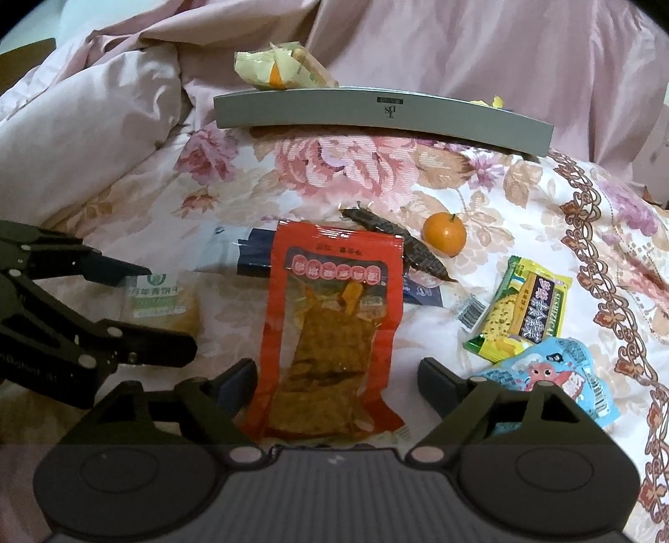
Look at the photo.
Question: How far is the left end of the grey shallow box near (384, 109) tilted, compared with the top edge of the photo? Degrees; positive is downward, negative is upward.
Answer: -5

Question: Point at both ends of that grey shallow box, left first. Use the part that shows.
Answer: (214, 112) and (550, 144)

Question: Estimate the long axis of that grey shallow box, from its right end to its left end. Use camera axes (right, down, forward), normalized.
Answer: (-0.98, -0.12, 0.14)

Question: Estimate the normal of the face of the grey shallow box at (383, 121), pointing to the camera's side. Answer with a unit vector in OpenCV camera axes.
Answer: (-0.18, 0.68, -0.71)

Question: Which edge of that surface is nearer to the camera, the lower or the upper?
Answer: Upper

